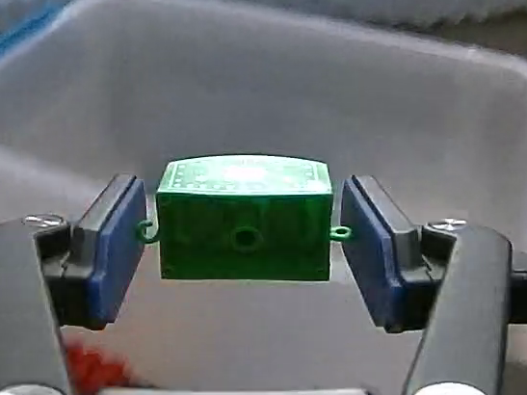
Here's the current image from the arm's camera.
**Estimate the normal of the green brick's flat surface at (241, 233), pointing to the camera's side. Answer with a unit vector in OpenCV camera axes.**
[-0.02, 0.40, -0.91]

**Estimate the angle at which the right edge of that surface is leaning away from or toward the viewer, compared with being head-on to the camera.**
3 deg toward the viewer

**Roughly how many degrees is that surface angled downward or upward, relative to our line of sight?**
27 deg downward

